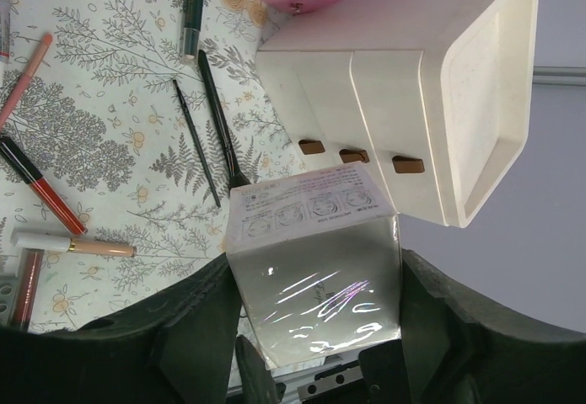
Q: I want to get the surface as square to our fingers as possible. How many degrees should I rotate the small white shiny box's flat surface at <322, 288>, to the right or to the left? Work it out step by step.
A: Normal (right, down, forward): x=0.05, y=0.45, z=-0.89
Fingers: x=0.07, y=-0.76, z=0.65
Result: turn it to the left by 9°
